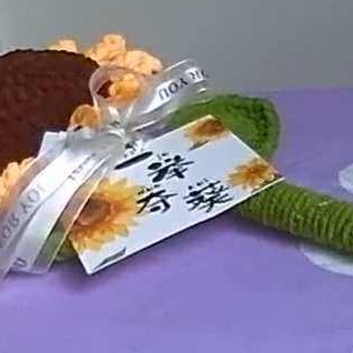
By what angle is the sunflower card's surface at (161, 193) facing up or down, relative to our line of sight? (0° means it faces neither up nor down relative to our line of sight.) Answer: 54 degrees up
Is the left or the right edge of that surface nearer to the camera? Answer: right
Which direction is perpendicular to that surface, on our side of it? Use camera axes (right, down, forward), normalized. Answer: [-0.23, -0.80, -0.56]
